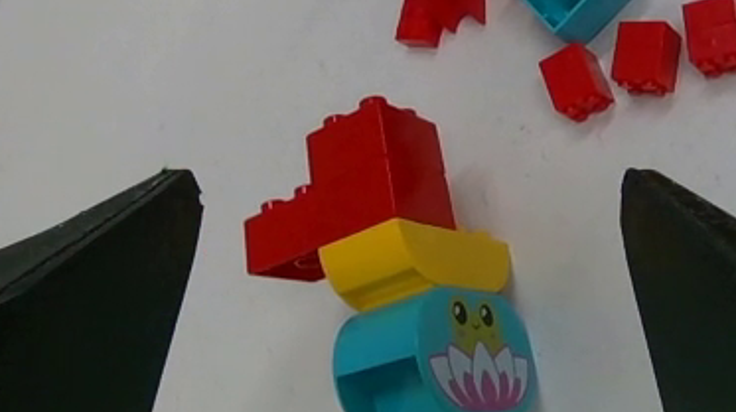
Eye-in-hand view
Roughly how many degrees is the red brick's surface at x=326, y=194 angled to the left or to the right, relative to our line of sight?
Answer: left by 44 degrees
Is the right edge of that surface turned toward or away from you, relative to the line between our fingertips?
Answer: toward
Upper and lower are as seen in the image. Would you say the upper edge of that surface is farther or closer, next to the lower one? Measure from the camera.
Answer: farther
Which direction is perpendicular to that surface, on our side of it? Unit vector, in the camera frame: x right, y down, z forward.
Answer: [-0.65, -0.16, -0.75]
